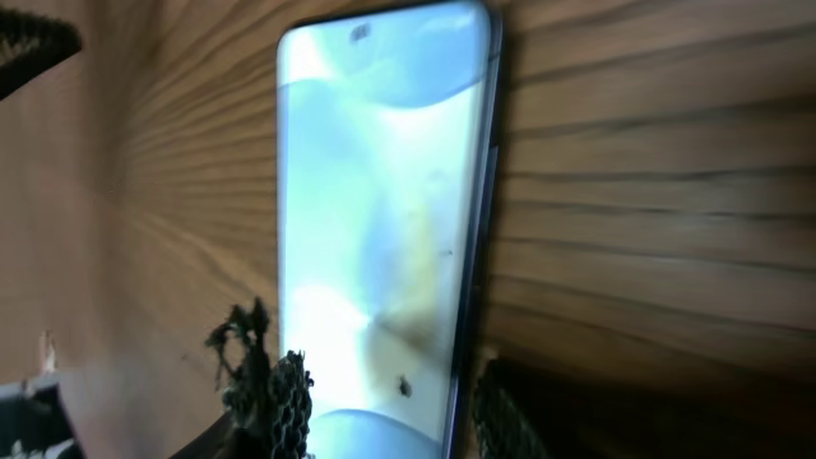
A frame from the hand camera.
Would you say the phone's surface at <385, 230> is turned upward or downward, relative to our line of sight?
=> Downward.
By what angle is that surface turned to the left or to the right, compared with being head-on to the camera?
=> To the left by 43°.
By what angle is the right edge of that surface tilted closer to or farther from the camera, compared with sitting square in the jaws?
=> Closer to the camera by 40°.
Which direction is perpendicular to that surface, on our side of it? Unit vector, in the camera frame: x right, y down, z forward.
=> (-0.64, 0.12, -0.76)
